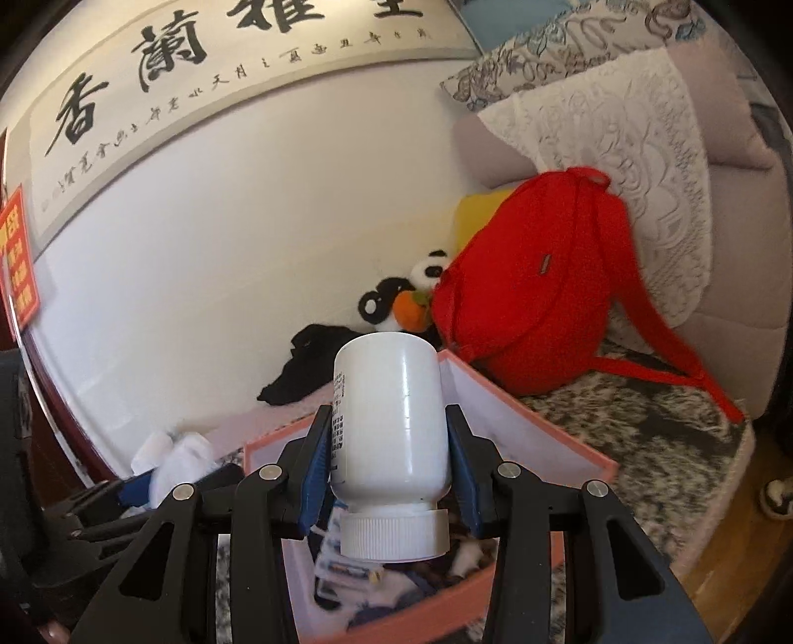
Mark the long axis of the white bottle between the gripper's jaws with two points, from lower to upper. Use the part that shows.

(388, 562) and (390, 332)

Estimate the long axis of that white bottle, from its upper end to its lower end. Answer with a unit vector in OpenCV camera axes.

x=0.01, y=0.81, z=-0.59

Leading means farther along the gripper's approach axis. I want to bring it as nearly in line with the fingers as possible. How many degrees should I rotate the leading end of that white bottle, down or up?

Turn it 42° down.

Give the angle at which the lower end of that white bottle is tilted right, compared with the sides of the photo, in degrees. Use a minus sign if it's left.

0

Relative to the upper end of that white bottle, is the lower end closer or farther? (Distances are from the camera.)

Closer.

